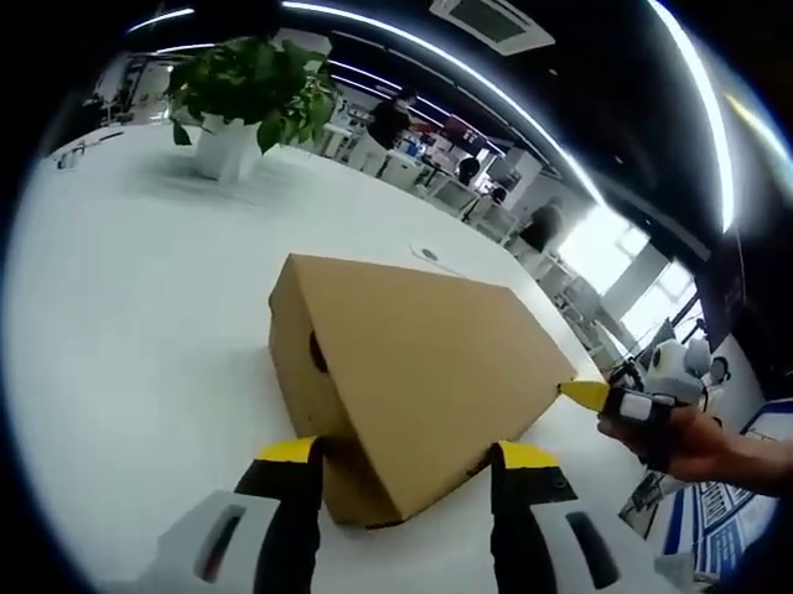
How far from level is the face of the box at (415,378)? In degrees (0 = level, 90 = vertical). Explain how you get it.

Normal (right, down, forward): (0.48, -0.70, -0.53)
Up: (0.47, -0.73, -0.50)
Result: 2°.

